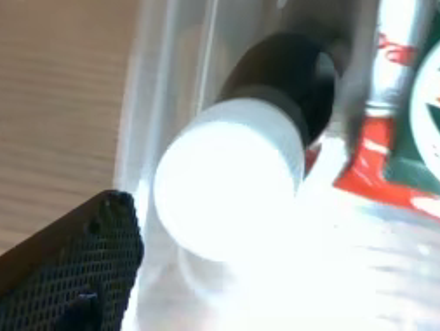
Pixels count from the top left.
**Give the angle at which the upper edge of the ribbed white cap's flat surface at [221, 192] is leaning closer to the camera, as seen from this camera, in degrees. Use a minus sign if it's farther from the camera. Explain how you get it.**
Normal (right, down, forward): [-0.24, 0.28, -0.93]
Result: 19

